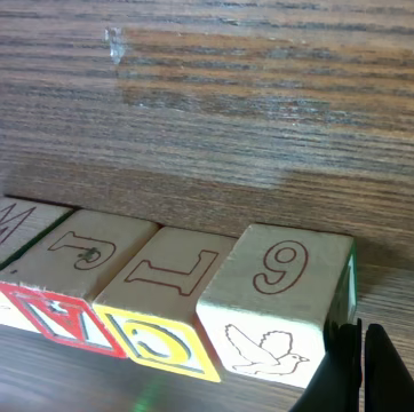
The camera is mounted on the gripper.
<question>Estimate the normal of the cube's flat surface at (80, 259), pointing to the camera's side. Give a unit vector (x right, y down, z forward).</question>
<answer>[-0.24, -0.76, -0.61]</answer>
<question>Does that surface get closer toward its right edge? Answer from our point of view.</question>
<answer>yes</answer>
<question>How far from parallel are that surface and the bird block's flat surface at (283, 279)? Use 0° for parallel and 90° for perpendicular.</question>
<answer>2°</answer>
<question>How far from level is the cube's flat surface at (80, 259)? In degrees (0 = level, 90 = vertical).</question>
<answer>88°</answer>
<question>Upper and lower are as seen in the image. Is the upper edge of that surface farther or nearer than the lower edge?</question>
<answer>farther</answer>
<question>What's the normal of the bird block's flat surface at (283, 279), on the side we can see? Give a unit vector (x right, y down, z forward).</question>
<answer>[-0.24, -0.78, -0.58]</answer>
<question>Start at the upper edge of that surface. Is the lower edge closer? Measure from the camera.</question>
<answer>yes</answer>
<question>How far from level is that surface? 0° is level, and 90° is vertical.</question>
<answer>90°</answer>
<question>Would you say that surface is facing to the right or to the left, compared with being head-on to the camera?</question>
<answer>left</answer>
